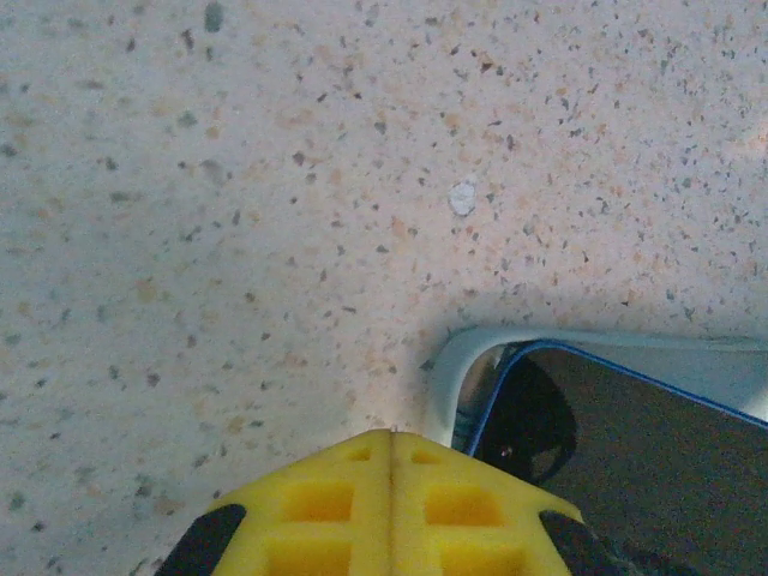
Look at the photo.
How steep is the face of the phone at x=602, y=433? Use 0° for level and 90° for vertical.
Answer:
4 degrees
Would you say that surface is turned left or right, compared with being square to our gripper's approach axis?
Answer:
right
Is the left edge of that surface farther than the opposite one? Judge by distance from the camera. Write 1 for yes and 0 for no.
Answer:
0
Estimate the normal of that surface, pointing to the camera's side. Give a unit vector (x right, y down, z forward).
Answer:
[0.34, 0.06, -0.94]
